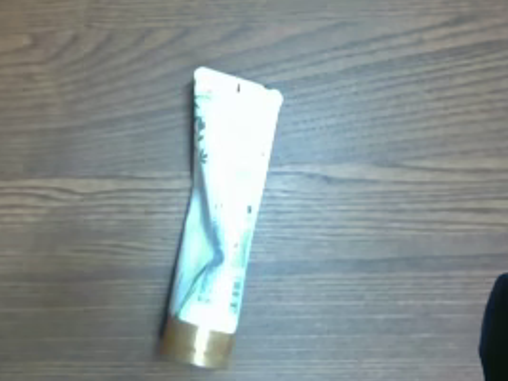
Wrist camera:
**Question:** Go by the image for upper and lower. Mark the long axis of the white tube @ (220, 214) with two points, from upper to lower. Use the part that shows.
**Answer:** (243, 74) and (195, 364)

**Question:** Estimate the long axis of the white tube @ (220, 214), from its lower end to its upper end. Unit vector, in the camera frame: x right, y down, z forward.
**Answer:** [0.16, -0.96, 0.22]

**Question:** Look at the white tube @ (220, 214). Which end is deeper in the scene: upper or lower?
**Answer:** upper

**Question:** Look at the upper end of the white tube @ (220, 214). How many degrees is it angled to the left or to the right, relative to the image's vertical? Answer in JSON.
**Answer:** {"direction": "right", "degrees": 9}

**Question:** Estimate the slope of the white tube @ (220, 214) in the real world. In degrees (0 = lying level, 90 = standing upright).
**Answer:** 6°

